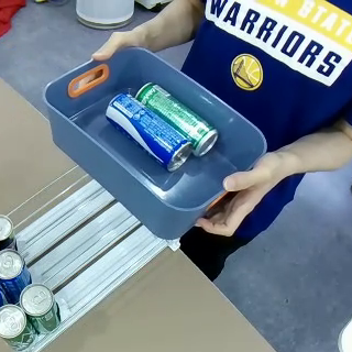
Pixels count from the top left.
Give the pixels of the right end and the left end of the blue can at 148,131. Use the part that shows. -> 185,161 and 110,102
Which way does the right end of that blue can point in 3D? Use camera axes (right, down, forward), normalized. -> [0.72, 0.62, -0.31]
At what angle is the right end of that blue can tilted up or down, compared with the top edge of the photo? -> 38 degrees down
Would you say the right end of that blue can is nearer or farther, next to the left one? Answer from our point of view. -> nearer
